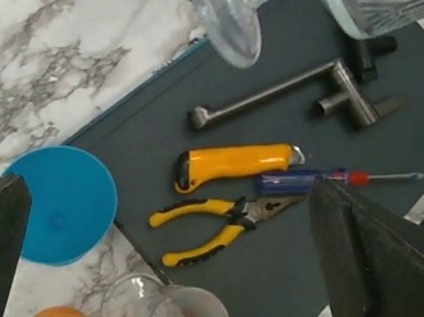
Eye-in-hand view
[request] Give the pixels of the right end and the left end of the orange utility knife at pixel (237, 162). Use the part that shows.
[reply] (303, 153) and (173, 170)
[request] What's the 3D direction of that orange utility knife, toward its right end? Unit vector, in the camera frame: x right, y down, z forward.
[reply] (0.92, -0.12, 0.36)
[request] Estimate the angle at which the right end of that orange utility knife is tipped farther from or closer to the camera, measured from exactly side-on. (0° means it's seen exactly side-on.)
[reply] Farther by 25 degrees
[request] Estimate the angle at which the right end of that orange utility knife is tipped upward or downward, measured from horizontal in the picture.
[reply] Up by 7 degrees
